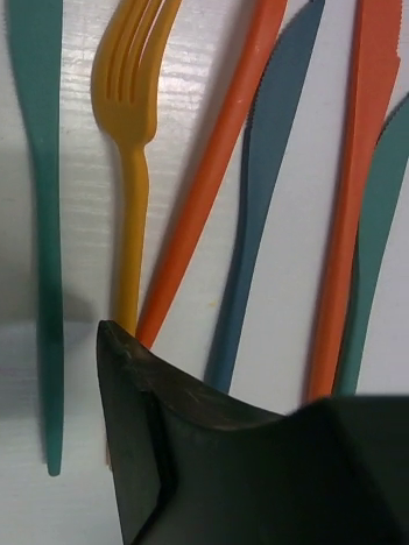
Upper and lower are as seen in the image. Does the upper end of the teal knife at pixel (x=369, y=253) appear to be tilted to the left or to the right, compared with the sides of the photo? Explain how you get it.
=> Ends: upper (x=395, y=99); lower (x=344, y=396)
Result: Right
